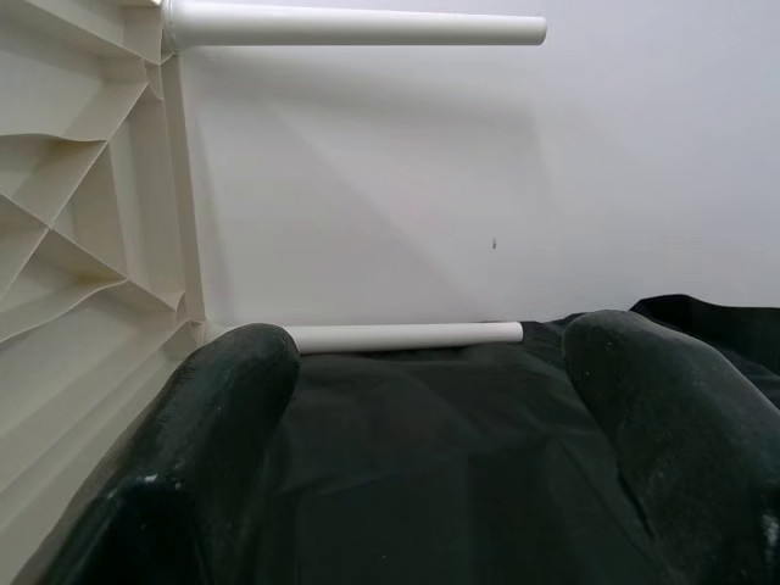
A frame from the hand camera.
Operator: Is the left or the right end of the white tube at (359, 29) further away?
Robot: right
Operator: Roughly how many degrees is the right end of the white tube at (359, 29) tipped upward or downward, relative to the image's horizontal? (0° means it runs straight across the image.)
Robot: 0 degrees
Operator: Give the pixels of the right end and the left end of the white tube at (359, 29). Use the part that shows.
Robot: (546, 31) and (164, 29)
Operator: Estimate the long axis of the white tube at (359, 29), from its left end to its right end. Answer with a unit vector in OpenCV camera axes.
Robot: x=0.97, y=-0.11, z=0.21
